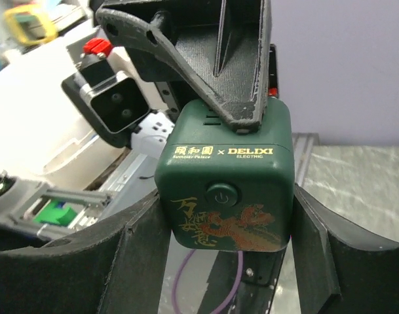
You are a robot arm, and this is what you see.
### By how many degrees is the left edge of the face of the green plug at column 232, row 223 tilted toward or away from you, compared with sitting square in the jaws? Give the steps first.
Normal (right, down, forward): (-0.20, 0.62, -0.76)
Line between the fingertips: (0.99, 0.00, -0.16)
Result: 4 deg away

